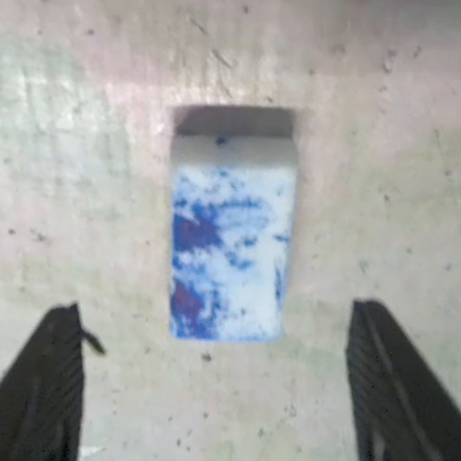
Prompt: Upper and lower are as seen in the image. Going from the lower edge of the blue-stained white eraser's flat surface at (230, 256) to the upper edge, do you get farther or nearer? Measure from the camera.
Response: nearer

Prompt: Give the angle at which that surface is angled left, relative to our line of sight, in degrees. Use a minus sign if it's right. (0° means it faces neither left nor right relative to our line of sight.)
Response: -5

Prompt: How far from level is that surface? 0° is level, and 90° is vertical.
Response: 2 degrees

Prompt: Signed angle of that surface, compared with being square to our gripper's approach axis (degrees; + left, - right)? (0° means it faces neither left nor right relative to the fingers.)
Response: -2

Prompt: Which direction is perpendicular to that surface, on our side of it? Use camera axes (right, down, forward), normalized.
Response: (0.07, 0.67, -0.74)

